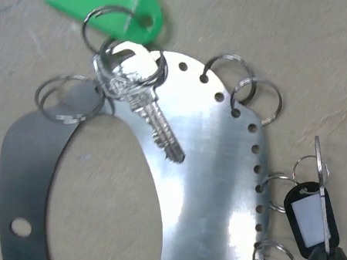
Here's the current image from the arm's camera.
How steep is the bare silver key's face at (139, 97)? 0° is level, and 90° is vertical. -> 2°
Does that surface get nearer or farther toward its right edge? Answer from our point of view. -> nearer
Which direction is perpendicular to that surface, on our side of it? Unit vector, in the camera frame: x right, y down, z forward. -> x=-0.29, y=0.11, z=-0.95
